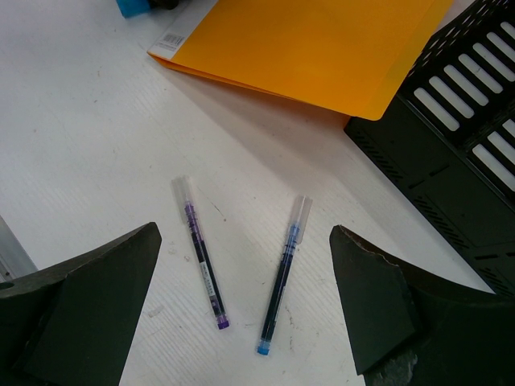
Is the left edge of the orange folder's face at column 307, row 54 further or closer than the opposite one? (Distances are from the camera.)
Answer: Further
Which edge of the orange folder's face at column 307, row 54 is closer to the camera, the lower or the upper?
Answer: The lower edge
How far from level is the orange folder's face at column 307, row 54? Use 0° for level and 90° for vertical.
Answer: 19 degrees
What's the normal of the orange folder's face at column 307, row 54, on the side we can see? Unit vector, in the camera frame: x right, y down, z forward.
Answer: x=-0.28, y=-0.40, z=-0.87
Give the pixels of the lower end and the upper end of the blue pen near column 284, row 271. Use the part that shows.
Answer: column 261, row 354 and column 304, row 196
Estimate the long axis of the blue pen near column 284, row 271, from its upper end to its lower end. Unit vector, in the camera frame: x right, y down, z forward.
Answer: x=-0.29, y=0.90, z=-0.32
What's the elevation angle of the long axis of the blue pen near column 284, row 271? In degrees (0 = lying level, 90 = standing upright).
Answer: 3 degrees
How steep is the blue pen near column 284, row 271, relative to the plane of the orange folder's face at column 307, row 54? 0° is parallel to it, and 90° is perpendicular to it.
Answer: 0 degrees
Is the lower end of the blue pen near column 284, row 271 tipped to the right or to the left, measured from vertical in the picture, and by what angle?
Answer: 15 degrees to the left
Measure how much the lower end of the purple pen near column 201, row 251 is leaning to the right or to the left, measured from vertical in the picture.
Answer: 16 degrees to the right
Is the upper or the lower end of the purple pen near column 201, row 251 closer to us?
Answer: The lower end
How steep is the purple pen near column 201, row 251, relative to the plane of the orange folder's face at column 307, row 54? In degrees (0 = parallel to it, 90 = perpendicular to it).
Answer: 10 degrees
